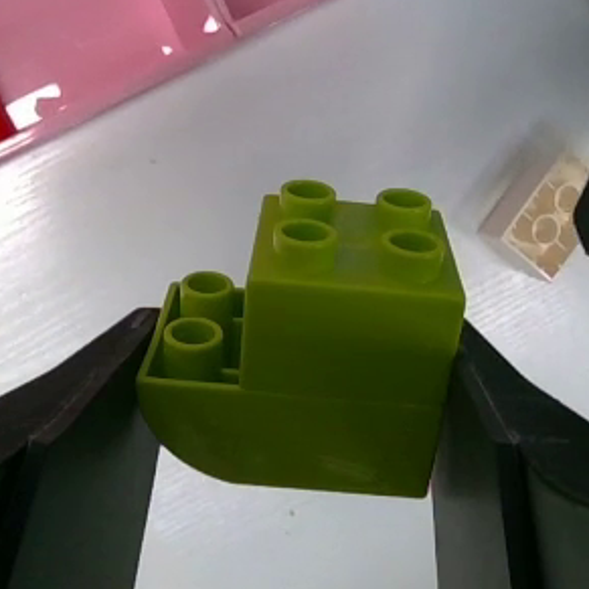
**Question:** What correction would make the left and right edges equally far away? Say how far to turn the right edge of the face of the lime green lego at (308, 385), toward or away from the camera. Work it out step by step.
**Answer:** Normal (right, down, forward): [-0.03, 0.54, -0.84]
Result: Turn it 1 degree away from the camera

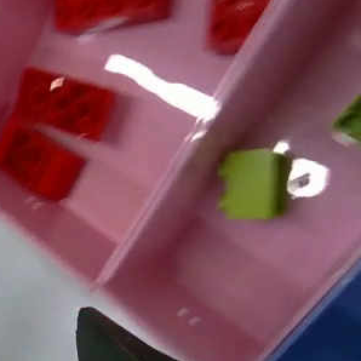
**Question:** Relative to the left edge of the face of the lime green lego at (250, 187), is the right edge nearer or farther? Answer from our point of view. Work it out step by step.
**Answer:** Normal (right, down, forward): [-0.34, -0.03, -0.94]
Result: Nearer

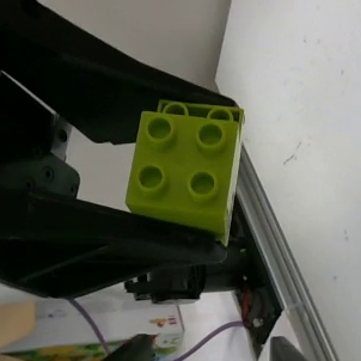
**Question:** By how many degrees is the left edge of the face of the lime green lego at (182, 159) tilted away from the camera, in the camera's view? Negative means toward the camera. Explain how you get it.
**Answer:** Normal (right, down, forward): [-0.15, -0.35, -0.92]
Result: 9

